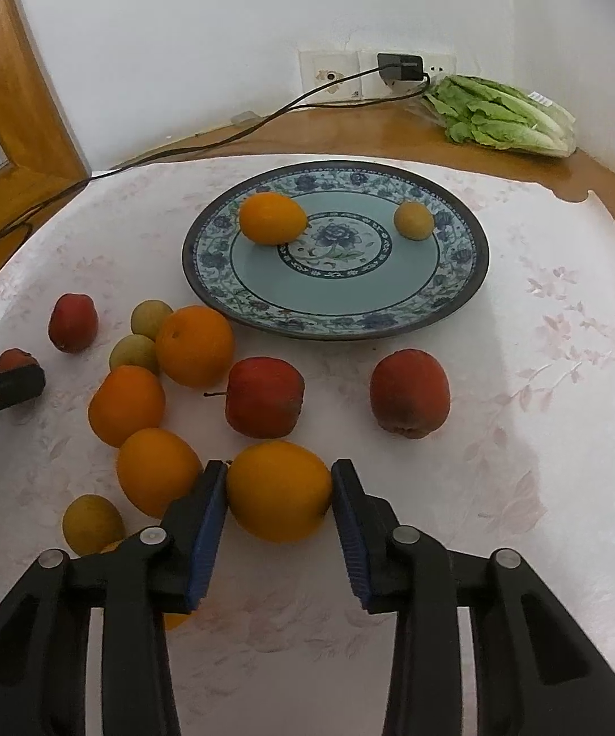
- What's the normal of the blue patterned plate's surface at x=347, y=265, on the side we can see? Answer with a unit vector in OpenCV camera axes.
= (-0.10, -0.54, -0.83)
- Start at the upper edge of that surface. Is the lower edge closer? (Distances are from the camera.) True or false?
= true
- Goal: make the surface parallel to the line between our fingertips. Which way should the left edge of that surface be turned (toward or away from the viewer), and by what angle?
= turn it 9 deg toward the viewer
